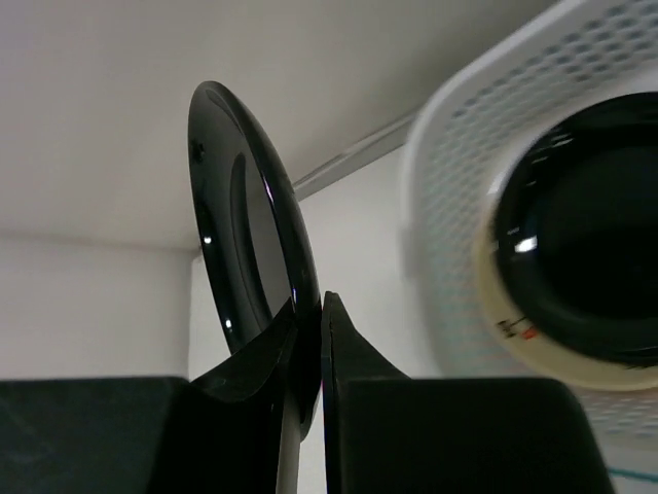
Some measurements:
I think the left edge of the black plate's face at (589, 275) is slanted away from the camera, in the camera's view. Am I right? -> yes
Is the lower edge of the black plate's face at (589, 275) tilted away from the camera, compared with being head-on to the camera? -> no
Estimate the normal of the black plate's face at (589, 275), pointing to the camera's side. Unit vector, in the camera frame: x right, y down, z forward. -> x=-0.71, y=-0.24, z=-0.66
